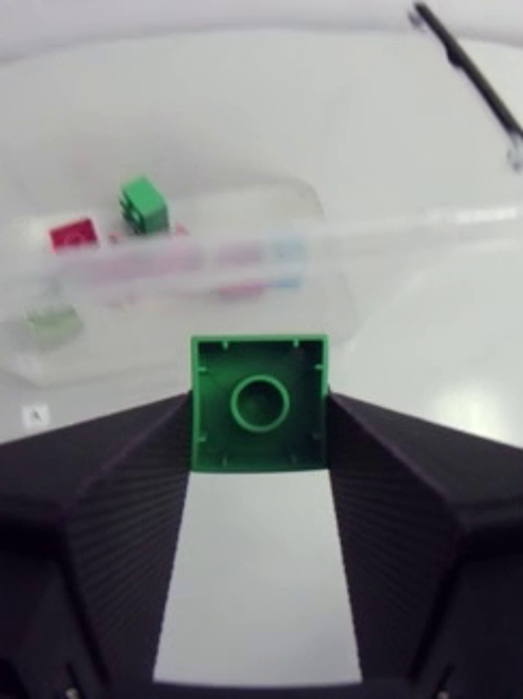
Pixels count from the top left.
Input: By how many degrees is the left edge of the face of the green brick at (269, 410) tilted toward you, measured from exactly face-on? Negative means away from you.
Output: 2
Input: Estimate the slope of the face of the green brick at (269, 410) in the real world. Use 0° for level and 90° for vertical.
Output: 21°.
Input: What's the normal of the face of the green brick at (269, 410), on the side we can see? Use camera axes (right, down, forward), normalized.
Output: [0.01, 0.00, -1.00]
